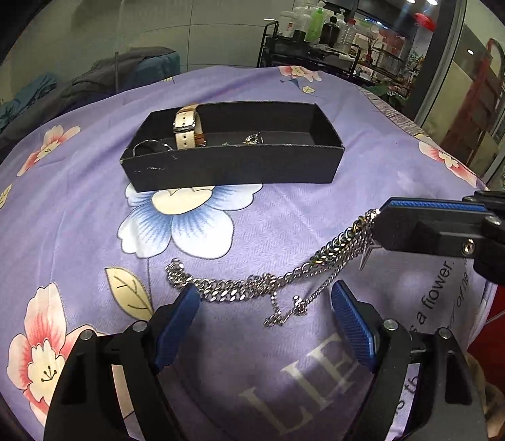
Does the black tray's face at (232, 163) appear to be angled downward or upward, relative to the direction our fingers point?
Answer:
Downward.
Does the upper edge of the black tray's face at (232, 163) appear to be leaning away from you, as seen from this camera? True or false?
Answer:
False.
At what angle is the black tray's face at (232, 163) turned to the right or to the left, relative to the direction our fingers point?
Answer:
To the right by 6°.
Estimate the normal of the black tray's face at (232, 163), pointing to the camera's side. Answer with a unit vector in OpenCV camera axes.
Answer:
x=0.05, y=0.81, z=-0.58
